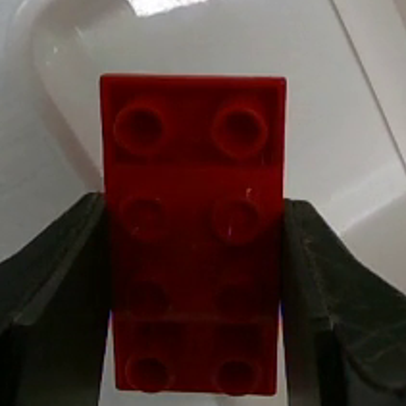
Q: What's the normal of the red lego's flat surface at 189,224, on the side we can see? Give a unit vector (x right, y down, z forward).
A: x=-0.04, y=0.34, z=-0.94
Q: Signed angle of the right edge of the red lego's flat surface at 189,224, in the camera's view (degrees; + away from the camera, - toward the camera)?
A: -3
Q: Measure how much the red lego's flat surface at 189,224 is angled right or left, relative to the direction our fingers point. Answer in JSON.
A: {"direction": "none", "degrees": 0}
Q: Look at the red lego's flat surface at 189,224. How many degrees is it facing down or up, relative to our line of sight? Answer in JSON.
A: {"direction": "down", "degrees": 22}
